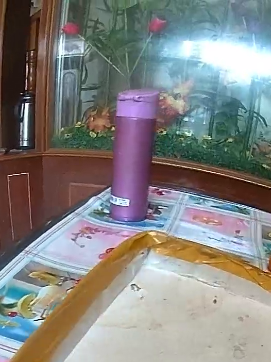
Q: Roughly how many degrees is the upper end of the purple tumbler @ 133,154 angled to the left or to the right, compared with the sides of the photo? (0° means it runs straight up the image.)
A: 4 degrees right
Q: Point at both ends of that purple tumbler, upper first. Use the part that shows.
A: 138,88 and 128,221
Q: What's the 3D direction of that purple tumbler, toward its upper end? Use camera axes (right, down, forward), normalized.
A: [0.08, -0.98, -0.20]
